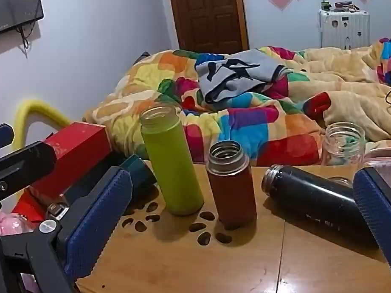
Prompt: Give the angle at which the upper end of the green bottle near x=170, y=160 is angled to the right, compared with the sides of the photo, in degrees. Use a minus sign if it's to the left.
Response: -17

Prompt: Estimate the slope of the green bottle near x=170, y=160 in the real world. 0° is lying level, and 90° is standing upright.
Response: 87°

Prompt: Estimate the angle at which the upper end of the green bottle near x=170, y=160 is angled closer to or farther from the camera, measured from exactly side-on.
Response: closer to the camera by 33°

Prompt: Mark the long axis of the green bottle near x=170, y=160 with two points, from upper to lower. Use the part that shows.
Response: x=155, y=105 and x=188, y=214

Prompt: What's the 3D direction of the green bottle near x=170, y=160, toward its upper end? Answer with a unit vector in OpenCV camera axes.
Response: [-0.19, -0.85, -0.49]

